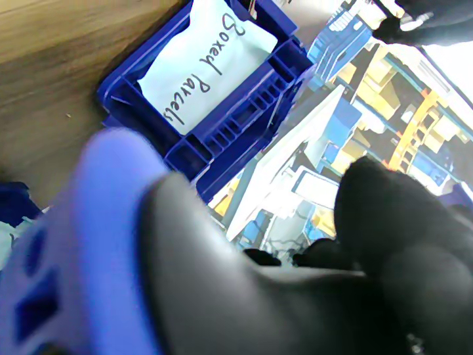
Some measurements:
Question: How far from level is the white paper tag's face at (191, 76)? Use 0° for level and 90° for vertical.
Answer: 86 degrees

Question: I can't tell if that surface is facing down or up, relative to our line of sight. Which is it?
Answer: up

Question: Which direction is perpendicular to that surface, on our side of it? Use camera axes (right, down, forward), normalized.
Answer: [0.13, -0.13, -0.98]

